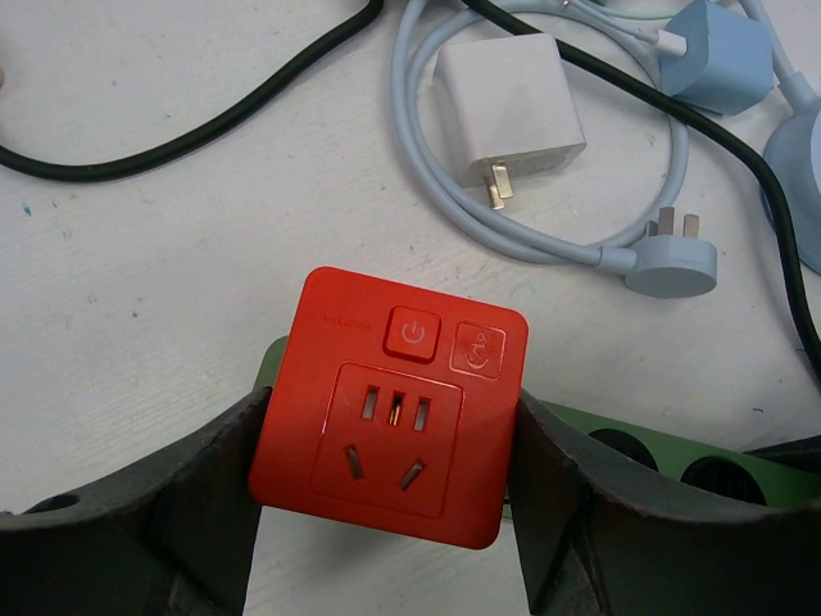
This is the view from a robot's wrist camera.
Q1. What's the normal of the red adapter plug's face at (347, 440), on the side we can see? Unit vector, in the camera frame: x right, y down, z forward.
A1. (0.08, -0.28, -0.96)

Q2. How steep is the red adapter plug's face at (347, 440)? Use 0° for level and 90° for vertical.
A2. 6 degrees

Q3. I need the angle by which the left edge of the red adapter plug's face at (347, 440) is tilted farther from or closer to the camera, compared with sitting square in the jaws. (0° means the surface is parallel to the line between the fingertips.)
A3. closer to the camera by 5 degrees

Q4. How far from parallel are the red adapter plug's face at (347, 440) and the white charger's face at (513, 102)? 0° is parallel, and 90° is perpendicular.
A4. 7 degrees

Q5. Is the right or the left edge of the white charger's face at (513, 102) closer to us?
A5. the left edge

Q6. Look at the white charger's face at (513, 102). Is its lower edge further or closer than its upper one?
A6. closer

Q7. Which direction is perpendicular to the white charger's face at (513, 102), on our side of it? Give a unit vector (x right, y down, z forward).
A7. (0.10, -0.16, -0.98)

